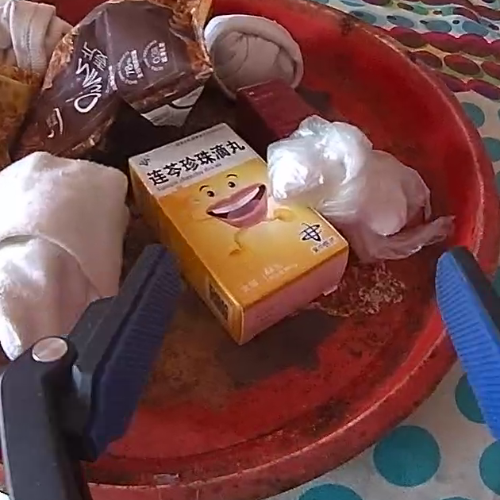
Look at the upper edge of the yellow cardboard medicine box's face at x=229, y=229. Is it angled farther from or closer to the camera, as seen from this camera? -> farther
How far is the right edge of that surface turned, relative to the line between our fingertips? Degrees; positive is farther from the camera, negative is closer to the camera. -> 8
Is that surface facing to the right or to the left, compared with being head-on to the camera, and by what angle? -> 3 deg right
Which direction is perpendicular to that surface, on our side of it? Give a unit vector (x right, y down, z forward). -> [0.07, -0.60, -0.80]
